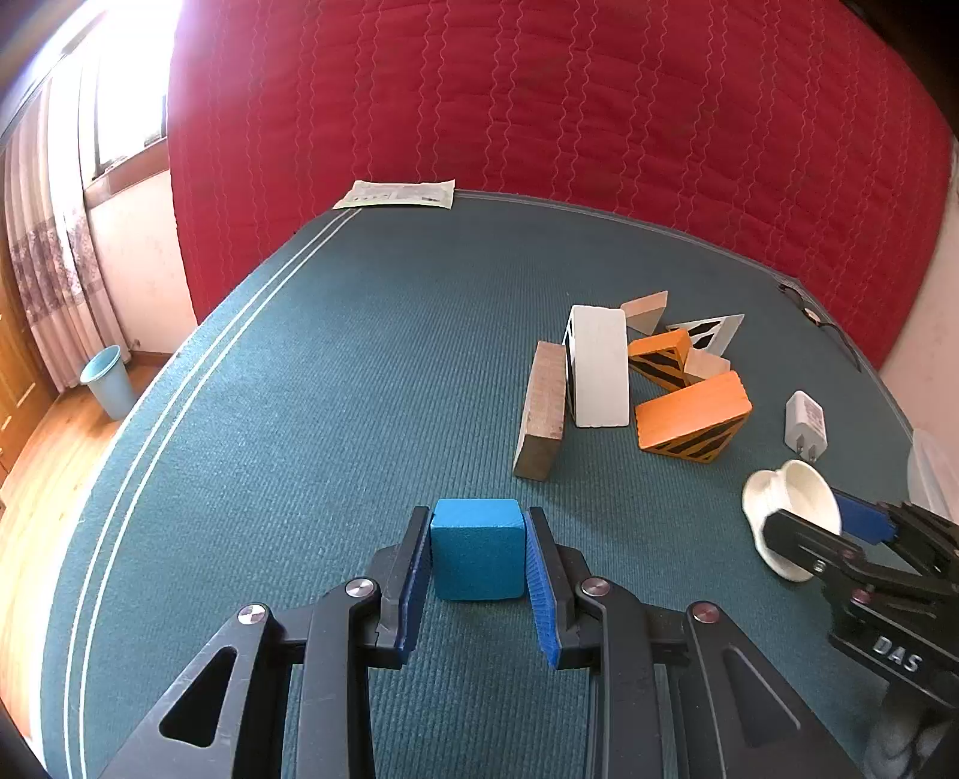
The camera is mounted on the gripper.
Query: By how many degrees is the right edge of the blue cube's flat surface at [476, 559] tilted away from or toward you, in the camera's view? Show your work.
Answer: Normal (right, down, forward): x=0.04, y=0.16, z=-0.99
Result: Away by 2 degrees.
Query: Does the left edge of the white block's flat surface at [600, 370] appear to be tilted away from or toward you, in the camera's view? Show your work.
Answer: Normal (right, down, forward): x=0.10, y=-0.01, z=-1.00
Result: Toward.
